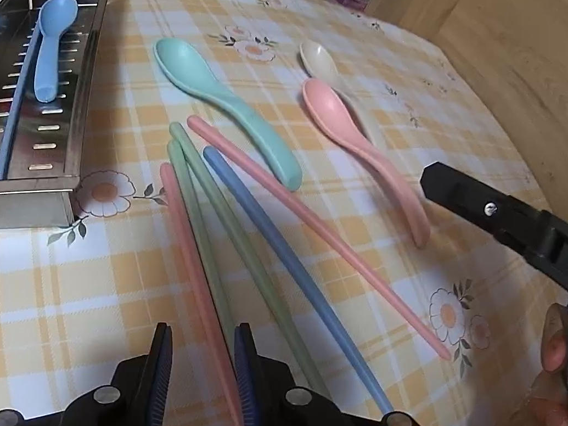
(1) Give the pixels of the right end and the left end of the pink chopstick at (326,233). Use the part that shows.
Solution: (449,360) and (188,118)
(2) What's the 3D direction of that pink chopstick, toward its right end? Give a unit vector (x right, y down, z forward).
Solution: x=0.75, y=0.66, z=-0.06
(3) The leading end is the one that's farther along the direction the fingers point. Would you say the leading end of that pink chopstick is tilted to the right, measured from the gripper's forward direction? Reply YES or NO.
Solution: NO
